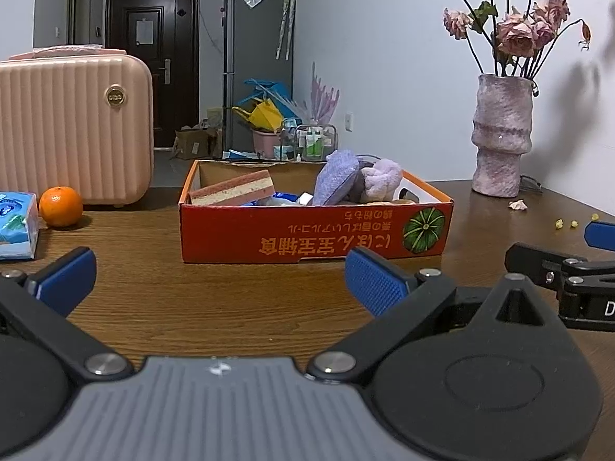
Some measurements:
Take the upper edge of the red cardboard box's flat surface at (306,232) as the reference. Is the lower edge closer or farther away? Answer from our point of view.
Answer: farther away
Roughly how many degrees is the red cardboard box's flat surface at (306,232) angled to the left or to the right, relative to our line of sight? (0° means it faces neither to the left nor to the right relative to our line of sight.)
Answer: to the right by 12°
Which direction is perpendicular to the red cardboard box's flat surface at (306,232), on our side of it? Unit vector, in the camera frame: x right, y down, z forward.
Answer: (0.19, 0.42, -0.89)
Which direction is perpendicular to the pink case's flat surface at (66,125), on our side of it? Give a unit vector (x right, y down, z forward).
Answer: (0.32, 0.38, -0.87)
